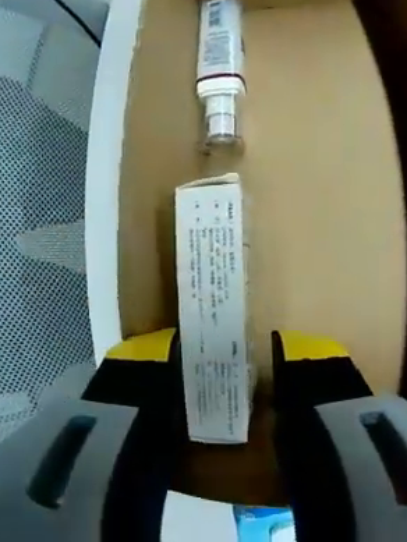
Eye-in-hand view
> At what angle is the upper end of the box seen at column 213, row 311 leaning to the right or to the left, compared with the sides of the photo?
Left by 2 degrees.
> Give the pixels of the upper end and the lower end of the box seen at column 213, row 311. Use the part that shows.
column 208, row 175 and column 220, row 444
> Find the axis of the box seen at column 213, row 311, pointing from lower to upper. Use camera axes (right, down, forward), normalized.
(-0.03, -1.00, -0.02)
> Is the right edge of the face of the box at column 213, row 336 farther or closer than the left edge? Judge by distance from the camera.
Closer.
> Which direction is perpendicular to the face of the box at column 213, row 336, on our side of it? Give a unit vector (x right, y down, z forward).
(-0.28, 0.02, -0.96)
